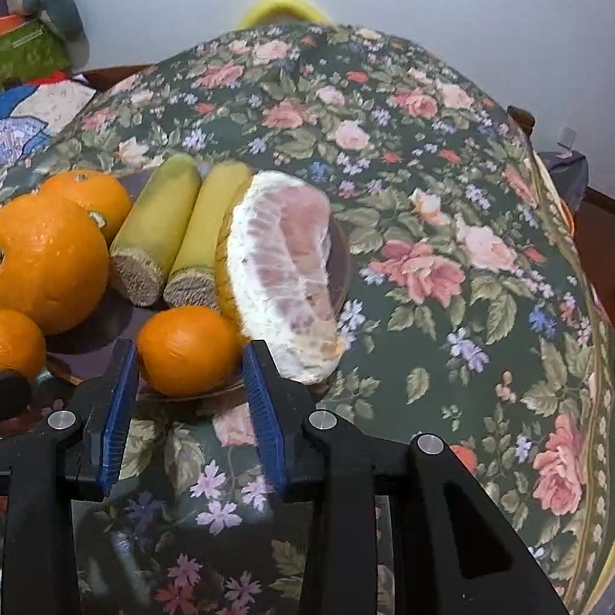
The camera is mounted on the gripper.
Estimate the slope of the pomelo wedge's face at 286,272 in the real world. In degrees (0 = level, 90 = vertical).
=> 24 deg
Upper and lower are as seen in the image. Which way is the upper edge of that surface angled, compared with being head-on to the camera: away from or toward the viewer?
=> Away
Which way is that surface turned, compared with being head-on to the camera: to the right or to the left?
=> Right
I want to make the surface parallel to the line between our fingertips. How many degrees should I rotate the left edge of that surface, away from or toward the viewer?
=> Turn it 16 deg away from the viewer
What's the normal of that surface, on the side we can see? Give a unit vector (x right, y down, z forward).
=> x=0.53, y=-0.46, z=-0.71
